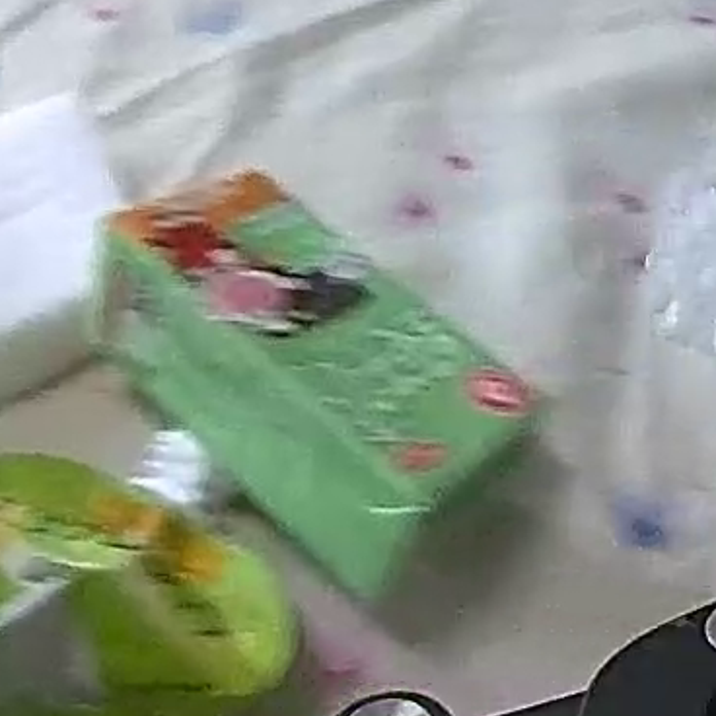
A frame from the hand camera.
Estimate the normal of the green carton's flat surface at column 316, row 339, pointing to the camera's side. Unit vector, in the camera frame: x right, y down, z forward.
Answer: x=0.29, y=-0.75, z=-0.60
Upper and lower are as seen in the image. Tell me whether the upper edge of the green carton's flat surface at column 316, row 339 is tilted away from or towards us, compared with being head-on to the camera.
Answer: Away from us.
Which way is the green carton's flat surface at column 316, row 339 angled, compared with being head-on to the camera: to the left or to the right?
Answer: To the right.
